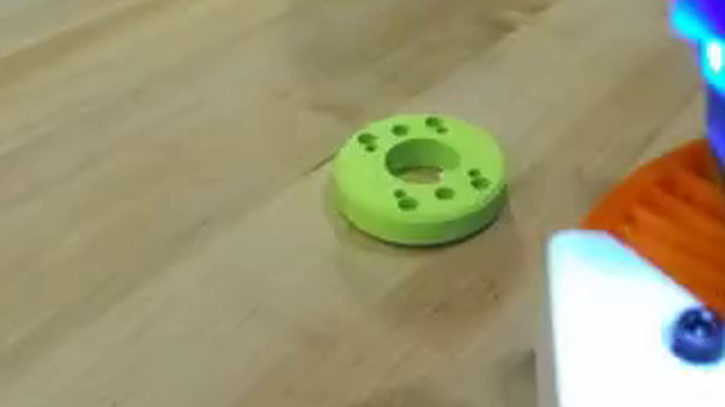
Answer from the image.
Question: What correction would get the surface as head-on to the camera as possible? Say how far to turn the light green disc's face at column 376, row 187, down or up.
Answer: Turn it 49° down.

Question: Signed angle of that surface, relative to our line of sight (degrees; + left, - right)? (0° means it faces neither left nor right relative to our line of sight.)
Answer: 4

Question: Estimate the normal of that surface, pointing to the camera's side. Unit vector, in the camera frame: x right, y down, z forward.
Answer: x=-0.05, y=-0.74, z=-0.67

